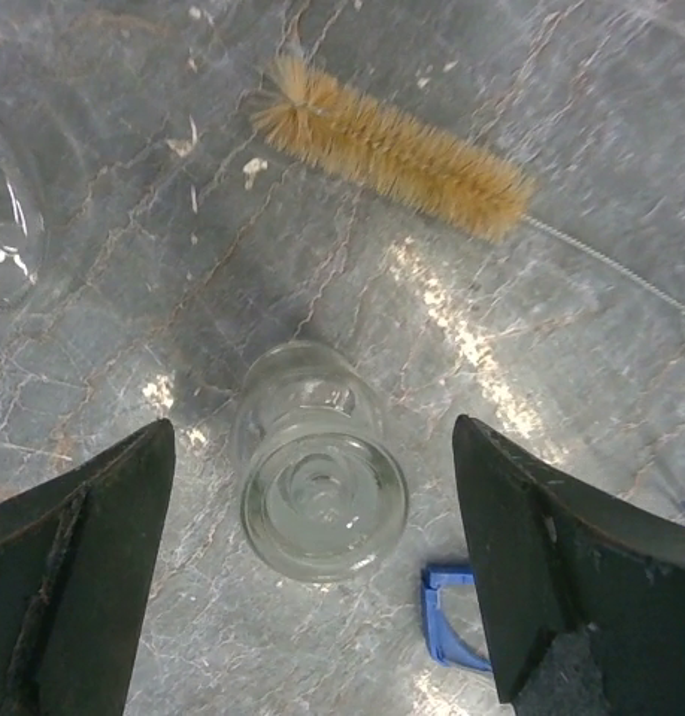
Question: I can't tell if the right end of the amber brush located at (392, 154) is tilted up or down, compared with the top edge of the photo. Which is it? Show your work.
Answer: Ends: right (522, 214); left (260, 94)
Result: Down.

